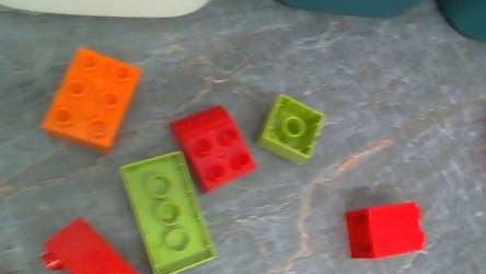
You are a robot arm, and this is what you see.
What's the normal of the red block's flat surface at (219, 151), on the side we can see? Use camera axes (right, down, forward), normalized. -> (0.21, -0.27, -0.94)
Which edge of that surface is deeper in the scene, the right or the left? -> the right edge
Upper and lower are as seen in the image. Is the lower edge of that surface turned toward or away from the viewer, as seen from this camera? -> toward the viewer
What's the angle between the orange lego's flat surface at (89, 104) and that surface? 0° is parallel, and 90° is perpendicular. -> 3°
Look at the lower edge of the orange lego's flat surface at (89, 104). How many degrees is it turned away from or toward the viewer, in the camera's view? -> toward the viewer by 18°
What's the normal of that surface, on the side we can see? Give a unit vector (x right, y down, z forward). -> (0.25, -0.24, -0.94)
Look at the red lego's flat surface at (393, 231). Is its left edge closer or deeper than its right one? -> closer
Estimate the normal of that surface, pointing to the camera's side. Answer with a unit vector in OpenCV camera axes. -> (0.24, -0.24, -0.94)
